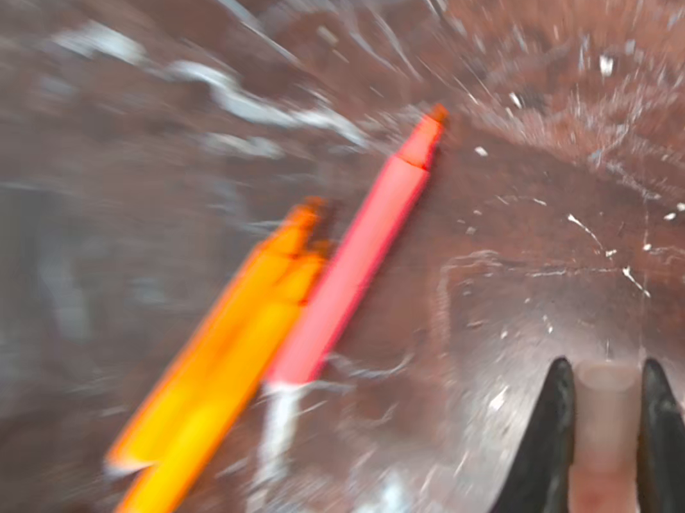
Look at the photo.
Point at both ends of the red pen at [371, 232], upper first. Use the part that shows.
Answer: [443, 108] and [281, 390]
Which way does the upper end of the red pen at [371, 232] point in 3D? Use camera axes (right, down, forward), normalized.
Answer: [0.42, -0.84, -0.34]
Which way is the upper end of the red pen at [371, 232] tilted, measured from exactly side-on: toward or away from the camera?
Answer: toward
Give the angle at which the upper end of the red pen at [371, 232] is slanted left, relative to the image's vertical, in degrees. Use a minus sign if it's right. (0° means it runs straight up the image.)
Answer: -30
